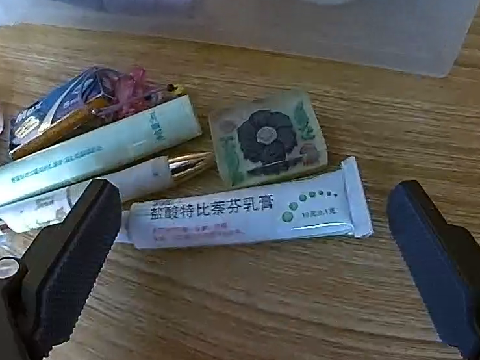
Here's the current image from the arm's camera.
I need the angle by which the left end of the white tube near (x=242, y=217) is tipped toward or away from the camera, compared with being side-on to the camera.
Away by 6°

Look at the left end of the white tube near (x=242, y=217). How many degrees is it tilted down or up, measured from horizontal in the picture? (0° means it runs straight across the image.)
Down by 7°

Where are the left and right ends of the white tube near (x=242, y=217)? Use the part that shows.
(x=116, y=228) and (x=367, y=197)

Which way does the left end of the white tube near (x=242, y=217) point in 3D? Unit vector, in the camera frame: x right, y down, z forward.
x=-0.99, y=0.13, z=0.09

